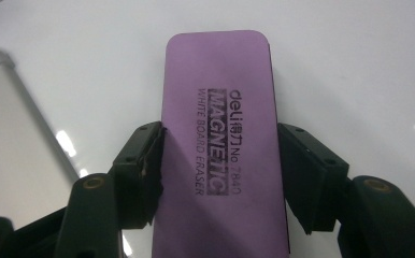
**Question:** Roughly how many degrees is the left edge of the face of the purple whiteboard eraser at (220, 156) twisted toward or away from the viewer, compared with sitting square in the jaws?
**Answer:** 5° away from the viewer

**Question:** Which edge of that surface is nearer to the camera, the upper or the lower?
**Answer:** the lower edge

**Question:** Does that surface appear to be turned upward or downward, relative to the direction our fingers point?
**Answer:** upward

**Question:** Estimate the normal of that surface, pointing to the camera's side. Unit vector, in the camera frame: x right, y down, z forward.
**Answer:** x=-0.04, y=-0.28, z=-0.96

